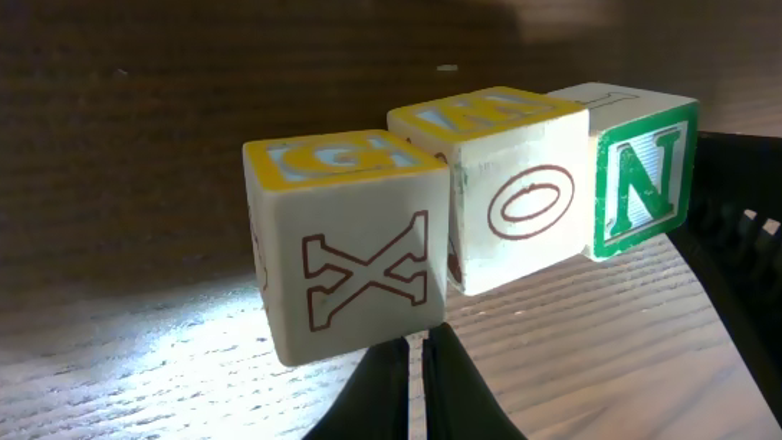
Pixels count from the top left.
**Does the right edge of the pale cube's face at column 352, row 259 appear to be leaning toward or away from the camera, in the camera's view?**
Away

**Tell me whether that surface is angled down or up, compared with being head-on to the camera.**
Down

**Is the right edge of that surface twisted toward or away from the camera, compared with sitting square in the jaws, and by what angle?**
22° away

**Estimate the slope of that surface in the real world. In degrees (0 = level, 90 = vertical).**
3°

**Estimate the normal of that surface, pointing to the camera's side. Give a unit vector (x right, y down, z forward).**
x=0.33, y=0.40, z=-0.85

